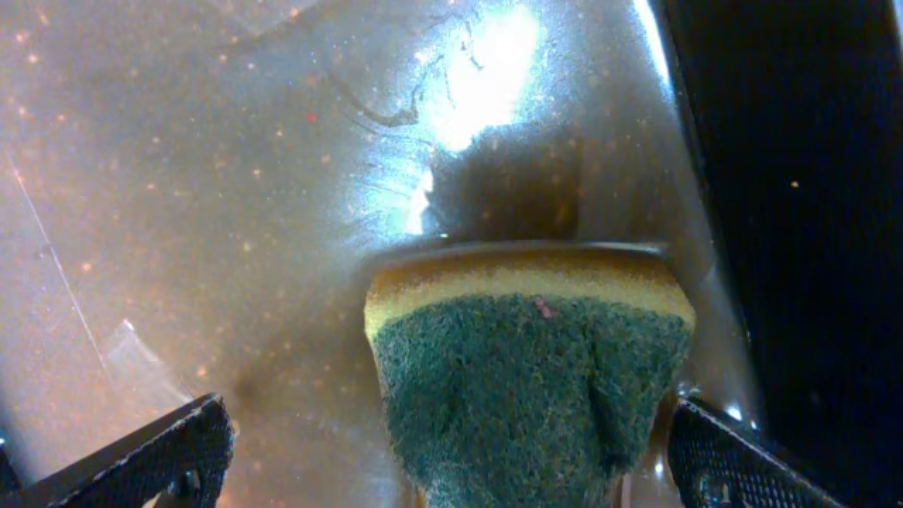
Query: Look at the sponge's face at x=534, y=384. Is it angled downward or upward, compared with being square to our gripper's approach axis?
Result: up
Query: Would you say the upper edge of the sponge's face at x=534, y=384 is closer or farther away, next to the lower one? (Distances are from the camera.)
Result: closer
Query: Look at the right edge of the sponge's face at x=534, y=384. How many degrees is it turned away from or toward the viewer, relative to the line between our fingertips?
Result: 5° toward
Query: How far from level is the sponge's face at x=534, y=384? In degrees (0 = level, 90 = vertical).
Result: 5°
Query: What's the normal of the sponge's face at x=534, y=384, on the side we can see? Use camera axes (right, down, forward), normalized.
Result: [-0.08, 0.07, -0.99]
